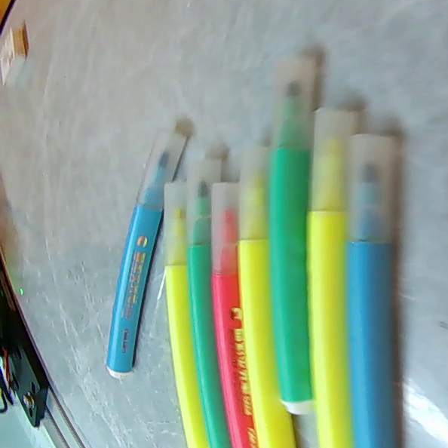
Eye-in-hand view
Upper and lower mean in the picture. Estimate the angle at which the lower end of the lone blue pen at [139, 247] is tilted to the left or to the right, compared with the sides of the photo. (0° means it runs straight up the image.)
Left by 12°
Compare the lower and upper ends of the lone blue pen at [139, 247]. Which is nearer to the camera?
Upper
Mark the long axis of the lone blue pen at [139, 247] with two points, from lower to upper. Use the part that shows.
[120, 376] and [174, 121]
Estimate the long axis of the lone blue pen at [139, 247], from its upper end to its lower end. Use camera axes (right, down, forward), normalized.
[-0.29, 0.92, 0.25]
